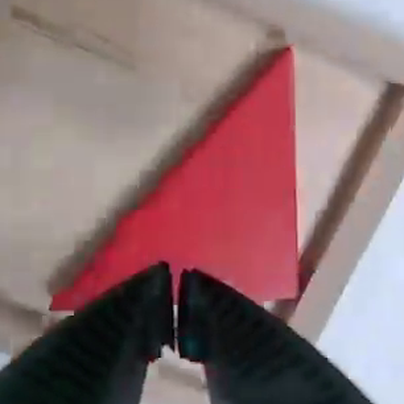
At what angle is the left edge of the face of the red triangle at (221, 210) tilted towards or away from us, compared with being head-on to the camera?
Towards by 6 deg
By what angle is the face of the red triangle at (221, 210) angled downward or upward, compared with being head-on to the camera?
Down by 16 deg
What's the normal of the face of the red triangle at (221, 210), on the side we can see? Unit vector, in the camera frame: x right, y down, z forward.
x=0.06, y=0.26, z=-0.96
